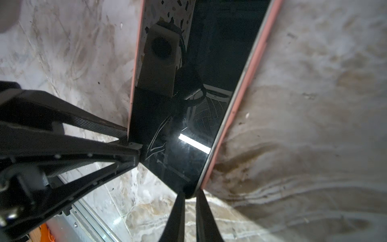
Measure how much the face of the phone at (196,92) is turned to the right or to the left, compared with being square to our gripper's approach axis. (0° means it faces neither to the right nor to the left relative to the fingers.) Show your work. Normal (right, down, forward): [-0.44, 0.21, -0.87]
Fingers: [-0.02, -0.46, 0.89]
Result: Left by 28 degrees
